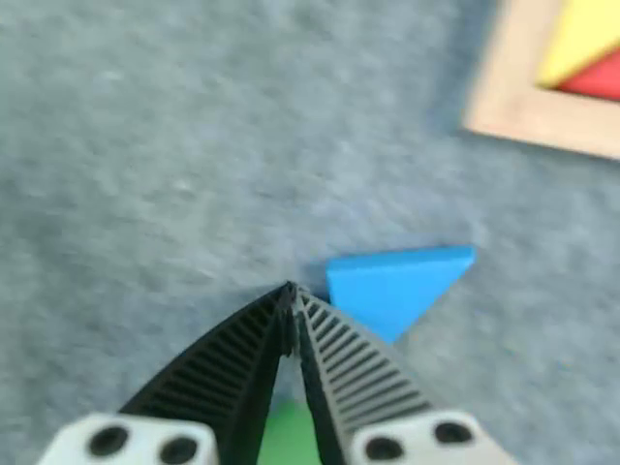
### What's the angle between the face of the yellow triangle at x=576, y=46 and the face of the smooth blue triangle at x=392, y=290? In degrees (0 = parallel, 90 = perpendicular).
5°

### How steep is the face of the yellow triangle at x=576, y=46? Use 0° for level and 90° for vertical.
7°

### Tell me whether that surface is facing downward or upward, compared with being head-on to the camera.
down

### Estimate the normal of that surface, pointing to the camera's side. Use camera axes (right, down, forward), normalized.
(-0.15, 0.49, -0.86)

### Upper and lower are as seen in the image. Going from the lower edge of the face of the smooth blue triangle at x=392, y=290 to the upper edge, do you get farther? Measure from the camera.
no

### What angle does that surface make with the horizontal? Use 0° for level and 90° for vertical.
9°

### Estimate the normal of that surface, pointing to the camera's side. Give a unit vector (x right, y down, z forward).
(-0.08, 0.53, -0.84)

